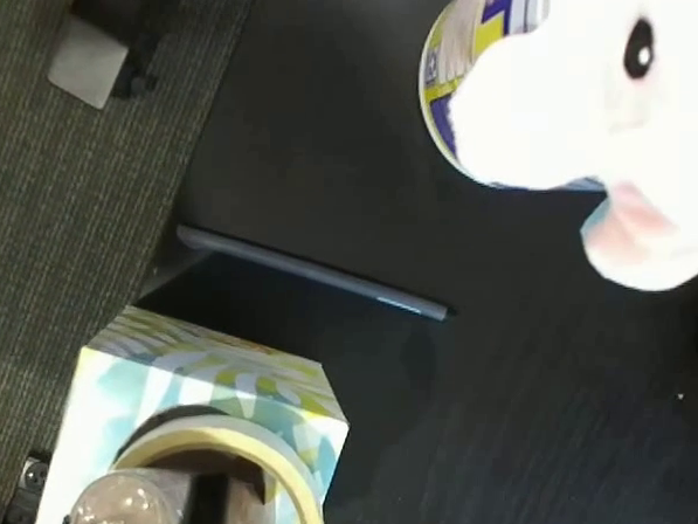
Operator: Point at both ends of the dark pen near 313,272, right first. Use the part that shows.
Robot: 448,314 and 176,229
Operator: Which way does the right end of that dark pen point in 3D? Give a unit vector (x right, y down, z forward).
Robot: (0.94, 0.30, 0.14)
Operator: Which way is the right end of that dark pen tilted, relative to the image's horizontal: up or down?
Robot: Down
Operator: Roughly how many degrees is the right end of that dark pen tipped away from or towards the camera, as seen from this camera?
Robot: 6° away
